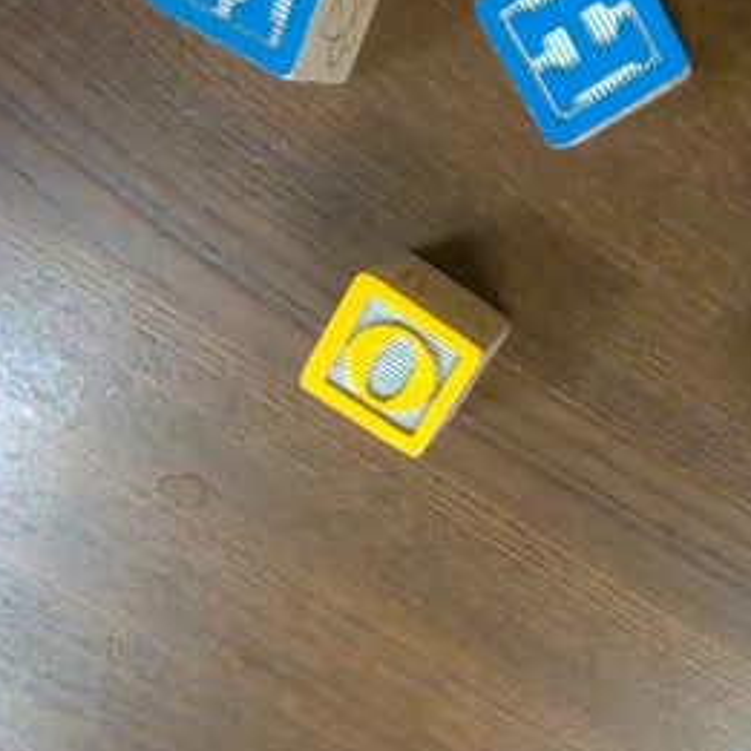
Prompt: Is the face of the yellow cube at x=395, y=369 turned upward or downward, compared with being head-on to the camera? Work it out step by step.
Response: Normal (right, down, forward): (-0.31, 0.24, -0.92)
Result: down

